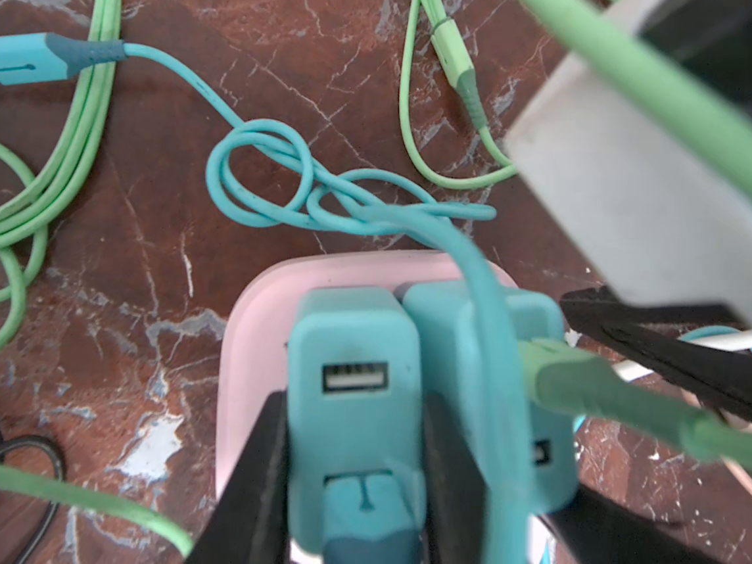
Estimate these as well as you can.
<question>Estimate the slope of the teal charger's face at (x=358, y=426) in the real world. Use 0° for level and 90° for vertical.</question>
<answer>5°</answer>
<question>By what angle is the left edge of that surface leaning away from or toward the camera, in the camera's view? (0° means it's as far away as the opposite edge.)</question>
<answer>toward by 6°</answer>
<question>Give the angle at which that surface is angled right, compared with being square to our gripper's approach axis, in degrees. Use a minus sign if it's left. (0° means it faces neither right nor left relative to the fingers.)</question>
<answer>7</answer>
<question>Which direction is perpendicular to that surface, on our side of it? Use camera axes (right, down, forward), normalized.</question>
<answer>[0.13, 0.05, -0.99]</answer>
